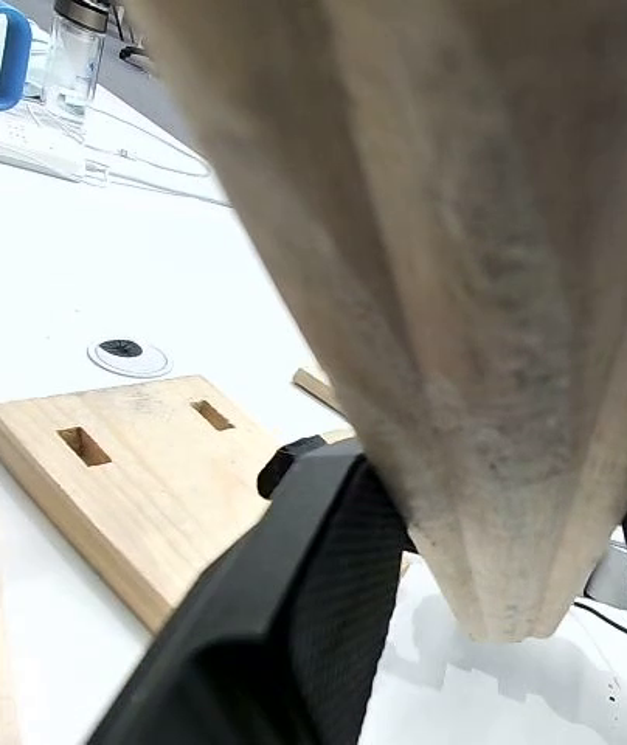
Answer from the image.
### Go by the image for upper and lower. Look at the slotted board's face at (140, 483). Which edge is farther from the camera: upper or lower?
The upper edge

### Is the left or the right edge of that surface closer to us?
The left edge

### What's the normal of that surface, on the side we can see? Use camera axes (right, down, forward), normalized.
x=0.35, y=-0.81, z=-0.47

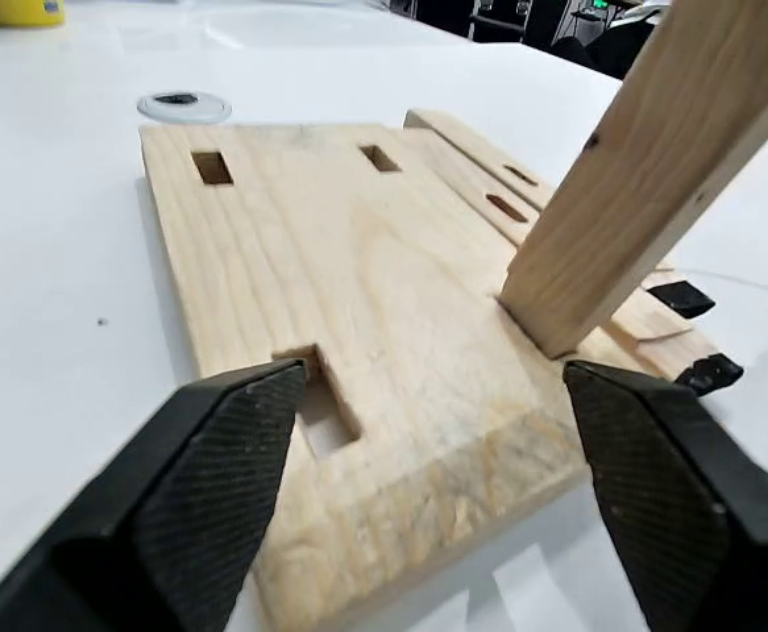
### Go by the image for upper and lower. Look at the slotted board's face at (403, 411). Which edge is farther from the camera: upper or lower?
The upper edge

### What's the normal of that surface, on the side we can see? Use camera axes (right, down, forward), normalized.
x=0.17, y=-0.70, z=-0.69

